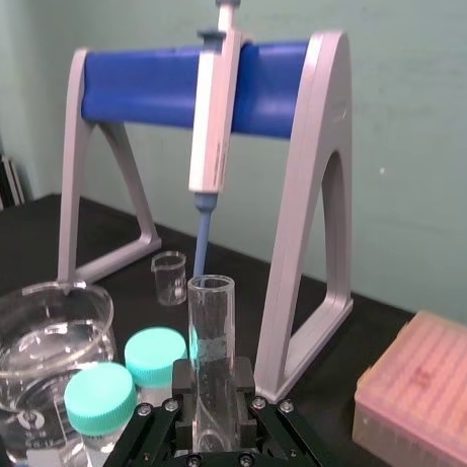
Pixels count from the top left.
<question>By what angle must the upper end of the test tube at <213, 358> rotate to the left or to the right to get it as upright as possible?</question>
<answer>Turn it 3 deg left</answer>
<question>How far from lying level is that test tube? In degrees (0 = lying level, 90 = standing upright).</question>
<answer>70 deg</answer>
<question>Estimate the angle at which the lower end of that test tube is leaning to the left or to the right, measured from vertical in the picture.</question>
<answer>0 deg</answer>
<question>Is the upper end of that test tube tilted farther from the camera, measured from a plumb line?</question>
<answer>Yep</answer>
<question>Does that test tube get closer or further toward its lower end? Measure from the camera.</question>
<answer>Further</answer>
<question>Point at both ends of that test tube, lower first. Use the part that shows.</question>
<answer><213, 451> and <213, 274></answer>
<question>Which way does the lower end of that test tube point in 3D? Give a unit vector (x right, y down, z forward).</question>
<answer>[0.00, 1.00, 0.09]</answer>
